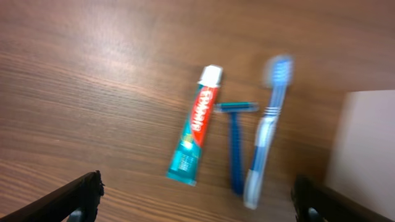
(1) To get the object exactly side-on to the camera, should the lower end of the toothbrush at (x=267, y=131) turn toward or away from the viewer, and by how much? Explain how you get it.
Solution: Ends: lower (x=247, y=207); upper (x=286, y=55)
Axis, upper to lower (right, down, forward): [-0.23, 0.97, 0.06]
Result: Turn it 5° toward the viewer
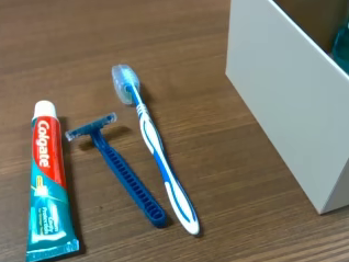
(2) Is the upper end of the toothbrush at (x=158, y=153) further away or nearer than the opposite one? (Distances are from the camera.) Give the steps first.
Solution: Ends: upper (x=118, y=64); lower (x=195, y=235)
Axis, lower to upper (right, down, forward): [-0.34, -0.68, 0.66]
Result: Further away
